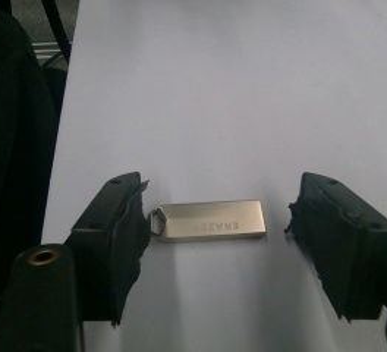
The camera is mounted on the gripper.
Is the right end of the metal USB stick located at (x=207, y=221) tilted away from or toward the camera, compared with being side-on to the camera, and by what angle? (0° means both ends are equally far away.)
4 degrees away from the camera
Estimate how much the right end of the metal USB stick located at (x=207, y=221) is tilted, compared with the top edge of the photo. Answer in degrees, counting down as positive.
-2
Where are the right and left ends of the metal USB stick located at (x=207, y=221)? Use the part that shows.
(x=265, y=219) and (x=150, y=223)
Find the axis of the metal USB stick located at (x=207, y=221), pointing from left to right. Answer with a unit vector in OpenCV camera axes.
[1.00, -0.03, 0.03]
